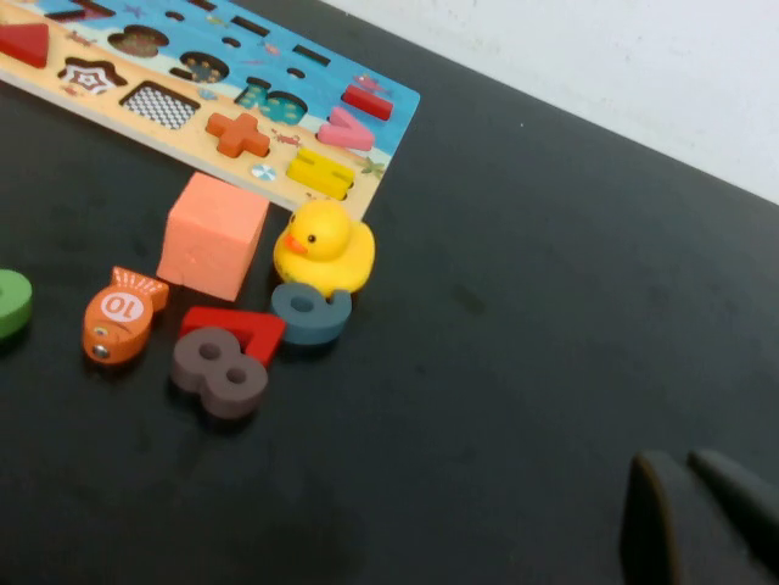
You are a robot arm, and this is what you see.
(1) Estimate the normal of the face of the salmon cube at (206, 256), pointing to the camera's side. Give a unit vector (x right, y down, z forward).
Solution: [-0.05, 0.60, -0.80]
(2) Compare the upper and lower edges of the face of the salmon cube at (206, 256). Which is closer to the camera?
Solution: Upper.
